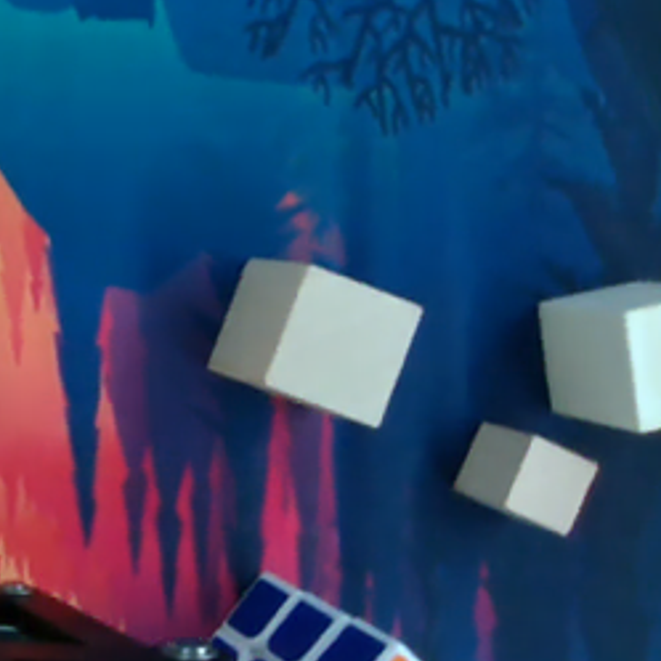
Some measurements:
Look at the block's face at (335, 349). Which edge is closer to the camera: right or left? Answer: the left edge
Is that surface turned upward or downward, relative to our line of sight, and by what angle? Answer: downward by 7 degrees
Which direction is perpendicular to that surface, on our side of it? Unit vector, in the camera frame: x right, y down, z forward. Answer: [0.48, 0.09, -0.87]
